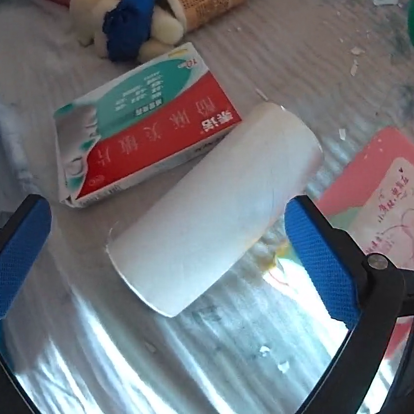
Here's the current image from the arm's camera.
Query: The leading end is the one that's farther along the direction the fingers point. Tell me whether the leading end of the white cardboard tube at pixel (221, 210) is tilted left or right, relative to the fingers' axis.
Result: right
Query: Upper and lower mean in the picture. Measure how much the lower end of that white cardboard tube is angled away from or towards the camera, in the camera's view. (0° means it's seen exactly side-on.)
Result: towards by 7°
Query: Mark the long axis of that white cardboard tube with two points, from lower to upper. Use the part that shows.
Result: (133, 290) and (301, 121)
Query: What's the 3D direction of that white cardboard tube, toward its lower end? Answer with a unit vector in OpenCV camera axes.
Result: x=-0.70, y=0.70, z=-0.08
